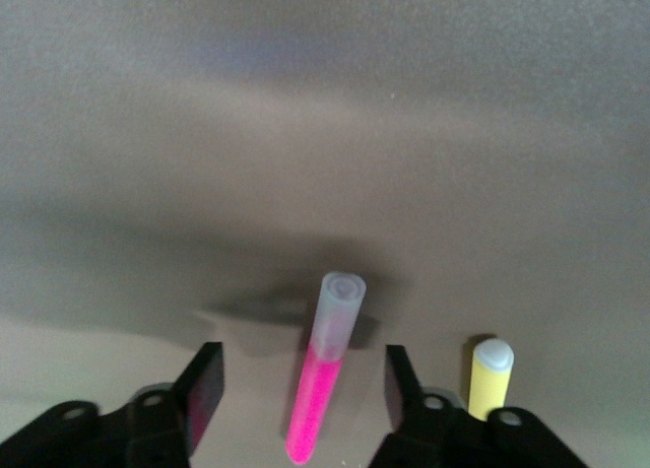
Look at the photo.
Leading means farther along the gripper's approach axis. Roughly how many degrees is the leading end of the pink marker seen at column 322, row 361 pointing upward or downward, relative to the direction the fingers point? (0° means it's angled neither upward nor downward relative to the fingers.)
61 deg down
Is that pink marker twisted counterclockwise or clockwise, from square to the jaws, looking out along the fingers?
CW
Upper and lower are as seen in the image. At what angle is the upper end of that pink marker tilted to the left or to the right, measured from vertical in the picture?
16 deg right
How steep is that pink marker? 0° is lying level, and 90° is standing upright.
3 deg
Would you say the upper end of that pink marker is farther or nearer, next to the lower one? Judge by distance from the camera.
nearer
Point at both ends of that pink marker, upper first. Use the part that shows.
column 347, row 272 and column 294, row 463
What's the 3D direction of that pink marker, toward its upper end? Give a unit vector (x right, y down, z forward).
[0.18, -0.81, -0.56]
